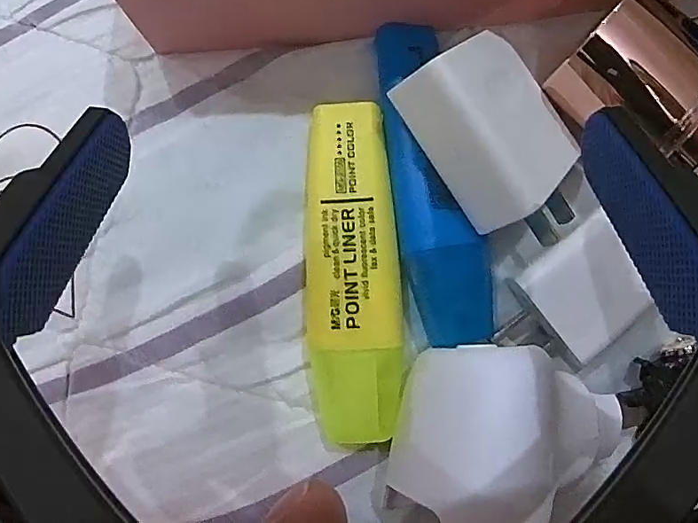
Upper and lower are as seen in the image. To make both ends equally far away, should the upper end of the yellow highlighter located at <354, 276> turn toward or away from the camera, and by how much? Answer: turn it toward the camera by 3 degrees
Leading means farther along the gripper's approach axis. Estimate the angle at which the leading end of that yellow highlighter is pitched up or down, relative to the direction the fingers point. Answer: up by 38 degrees
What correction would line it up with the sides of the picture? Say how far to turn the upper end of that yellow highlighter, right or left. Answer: turn it right by 3 degrees
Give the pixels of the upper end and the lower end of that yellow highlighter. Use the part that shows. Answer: <344, 103> and <364, 444>
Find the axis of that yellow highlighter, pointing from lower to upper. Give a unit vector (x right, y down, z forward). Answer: (-0.05, -1.00, 0.08)
